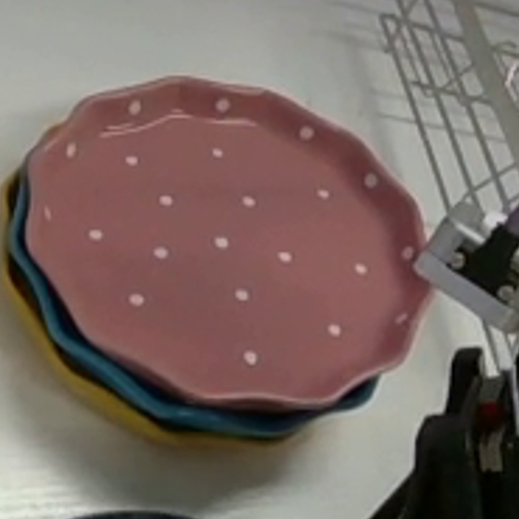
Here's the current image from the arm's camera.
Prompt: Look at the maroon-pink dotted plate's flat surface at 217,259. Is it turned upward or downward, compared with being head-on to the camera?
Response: up

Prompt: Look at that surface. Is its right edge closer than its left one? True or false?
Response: false

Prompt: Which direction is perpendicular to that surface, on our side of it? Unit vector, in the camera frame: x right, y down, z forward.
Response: x=0.30, y=-0.60, z=-0.74

